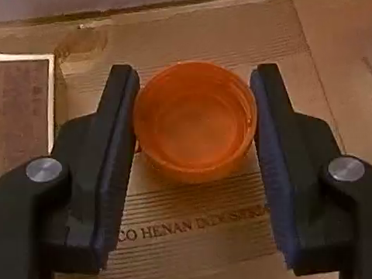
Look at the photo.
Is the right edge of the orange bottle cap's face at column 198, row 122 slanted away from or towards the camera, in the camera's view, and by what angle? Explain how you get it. Normal (right, down, forward): [-0.02, 0.08, -1.00]
Result: 0 deg
